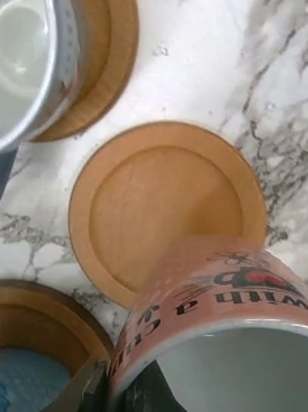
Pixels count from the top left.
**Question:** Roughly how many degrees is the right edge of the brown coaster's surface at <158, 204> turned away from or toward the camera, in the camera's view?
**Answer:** 6° toward the camera

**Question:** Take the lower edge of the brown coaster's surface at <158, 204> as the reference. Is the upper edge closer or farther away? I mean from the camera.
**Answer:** closer

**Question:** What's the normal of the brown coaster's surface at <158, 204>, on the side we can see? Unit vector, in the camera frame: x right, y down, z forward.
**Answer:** x=-0.11, y=0.17, z=-0.98

